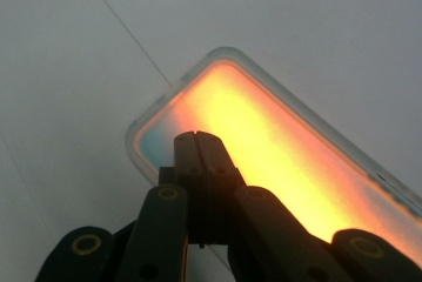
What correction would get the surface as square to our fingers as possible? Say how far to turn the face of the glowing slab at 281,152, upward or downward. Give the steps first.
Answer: Normal (right, down, forward): x=0.02, y=-0.24, z=-0.97
Fingers: x=-0.15, y=-0.31, z=0.94
Result: Turn it 32 deg down
